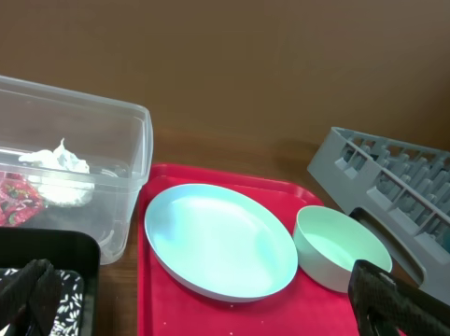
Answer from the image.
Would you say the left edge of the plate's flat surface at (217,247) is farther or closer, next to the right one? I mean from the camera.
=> Closer.
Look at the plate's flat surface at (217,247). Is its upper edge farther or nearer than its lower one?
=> Farther.
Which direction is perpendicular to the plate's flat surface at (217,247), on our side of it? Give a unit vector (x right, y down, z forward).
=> (0.30, -0.83, -0.47)
